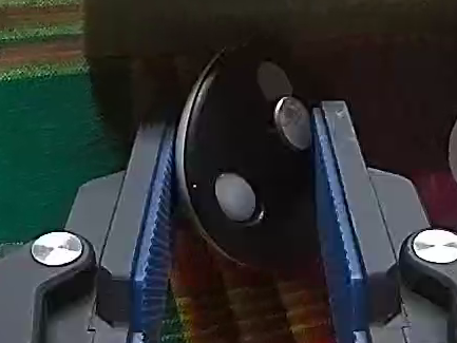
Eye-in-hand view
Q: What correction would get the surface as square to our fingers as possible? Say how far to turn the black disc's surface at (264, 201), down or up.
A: turn it 27 degrees down
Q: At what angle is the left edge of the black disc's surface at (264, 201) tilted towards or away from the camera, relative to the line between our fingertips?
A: 31 degrees towards the camera
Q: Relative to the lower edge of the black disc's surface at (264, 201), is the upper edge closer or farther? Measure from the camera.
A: closer
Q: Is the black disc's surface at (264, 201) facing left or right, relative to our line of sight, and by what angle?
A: 34 degrees right
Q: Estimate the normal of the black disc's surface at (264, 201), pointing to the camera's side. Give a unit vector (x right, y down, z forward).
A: [0.50, 0.11, -0.86]
